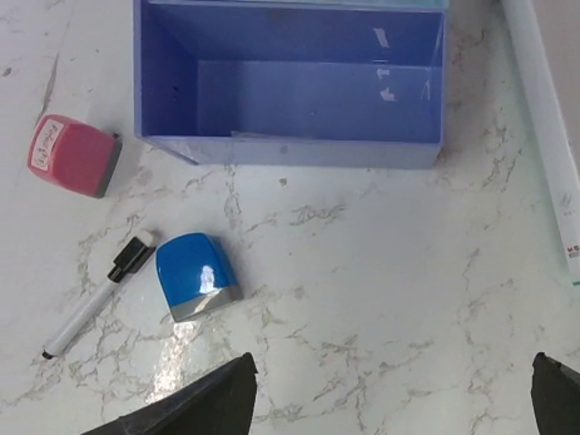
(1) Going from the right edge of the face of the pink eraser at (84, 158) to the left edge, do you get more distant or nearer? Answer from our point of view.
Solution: Nearer.
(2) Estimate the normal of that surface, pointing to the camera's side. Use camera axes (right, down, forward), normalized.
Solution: x=0.89, y=0.32, z=-0.33
